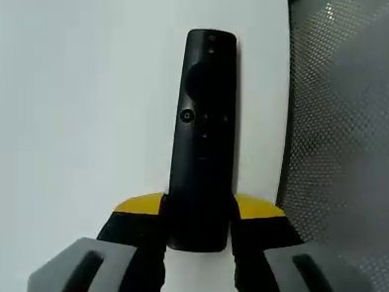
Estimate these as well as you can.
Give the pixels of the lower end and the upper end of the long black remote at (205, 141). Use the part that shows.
(196, 251) and (212, 30)
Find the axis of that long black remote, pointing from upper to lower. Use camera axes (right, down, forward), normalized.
(-0.08, 0.99, -0.07)
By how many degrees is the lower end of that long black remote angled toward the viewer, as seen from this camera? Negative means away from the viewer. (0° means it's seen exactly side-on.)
8
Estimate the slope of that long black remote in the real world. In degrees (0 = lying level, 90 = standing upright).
1 deg.
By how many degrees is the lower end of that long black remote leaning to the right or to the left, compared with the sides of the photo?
Left by 4 deg.
